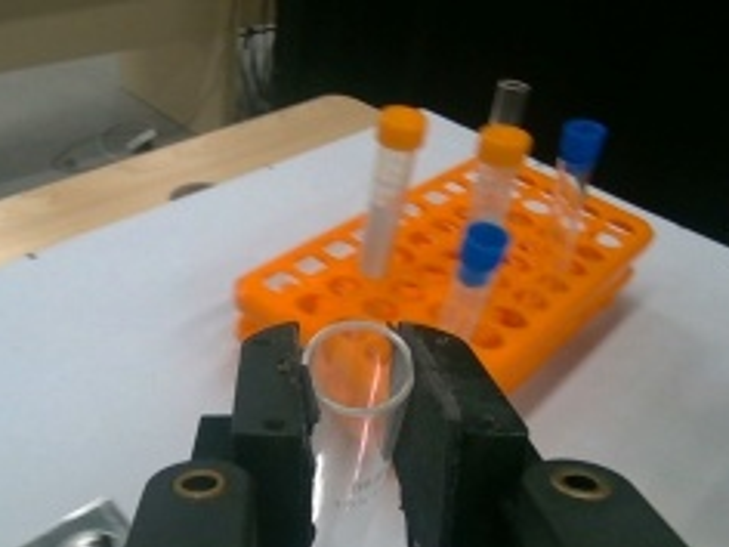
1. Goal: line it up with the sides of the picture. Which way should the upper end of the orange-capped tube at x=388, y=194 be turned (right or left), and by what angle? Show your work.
Ends: upper x=406, y=106; lower x=371, y=277
Result: Turn it 12 degrees left.
